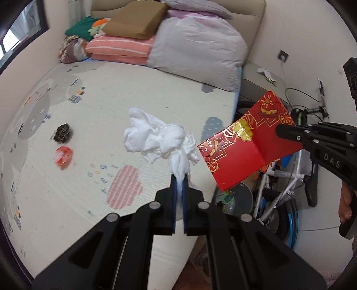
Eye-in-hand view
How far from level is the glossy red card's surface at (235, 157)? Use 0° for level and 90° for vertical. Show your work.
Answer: Normal (right, down, forward): [-0.31, -0.12, -0.94]
Up: [0.08, -0.45, -0.89]
Result: 30°.
